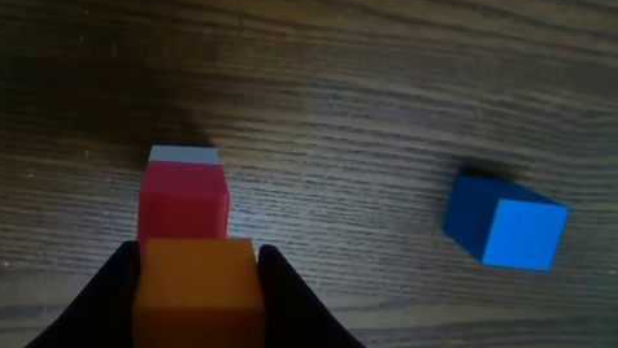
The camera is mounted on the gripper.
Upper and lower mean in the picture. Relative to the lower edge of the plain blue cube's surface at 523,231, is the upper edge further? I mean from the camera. No
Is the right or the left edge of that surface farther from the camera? Right
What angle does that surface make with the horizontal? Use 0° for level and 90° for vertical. 2 degrees
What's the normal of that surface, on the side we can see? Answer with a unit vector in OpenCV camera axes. (0.25, 0.30, -0.92)
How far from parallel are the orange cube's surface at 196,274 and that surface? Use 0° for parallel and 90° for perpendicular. 74 degrees
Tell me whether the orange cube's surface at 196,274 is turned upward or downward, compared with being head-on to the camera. Up
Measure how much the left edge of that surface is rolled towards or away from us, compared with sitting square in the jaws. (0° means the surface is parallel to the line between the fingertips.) 2 degrees towards
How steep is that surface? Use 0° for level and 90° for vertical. 75 degrees
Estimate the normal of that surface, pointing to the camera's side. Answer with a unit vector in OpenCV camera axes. (0.15, -0.84, -0.53)
